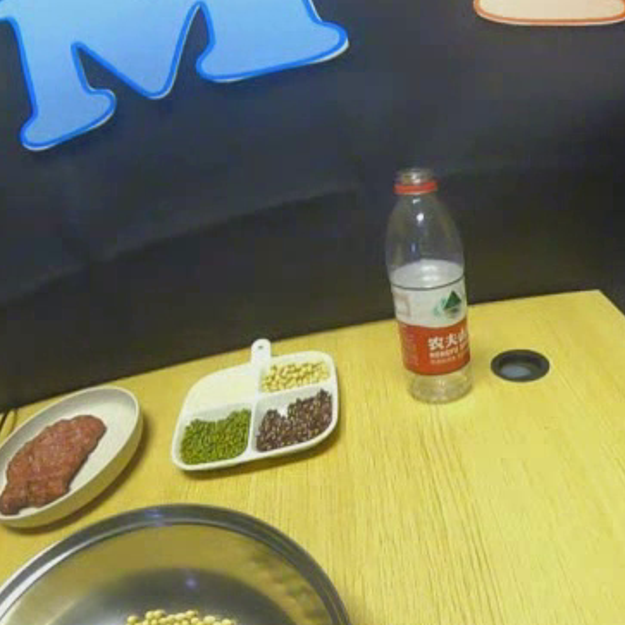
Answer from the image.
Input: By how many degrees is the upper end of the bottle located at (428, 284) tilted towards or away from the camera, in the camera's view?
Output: 14 degrees towards
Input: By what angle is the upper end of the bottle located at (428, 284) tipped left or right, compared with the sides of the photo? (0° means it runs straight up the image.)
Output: 6 degrees left
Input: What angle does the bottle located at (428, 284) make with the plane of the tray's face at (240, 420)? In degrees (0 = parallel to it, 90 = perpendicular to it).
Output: 78 degrees
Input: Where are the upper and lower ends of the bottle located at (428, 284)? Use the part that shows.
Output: (414, 168) and (439, 401)
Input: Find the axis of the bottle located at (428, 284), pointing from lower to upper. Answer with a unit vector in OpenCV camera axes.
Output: [-0.17, -0.95, -0.25]
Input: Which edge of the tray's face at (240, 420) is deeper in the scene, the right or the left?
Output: Left
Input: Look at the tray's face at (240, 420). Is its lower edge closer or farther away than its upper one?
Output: Closer
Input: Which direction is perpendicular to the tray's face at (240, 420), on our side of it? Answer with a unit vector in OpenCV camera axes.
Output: [-0.27, -0.86, -0.43]
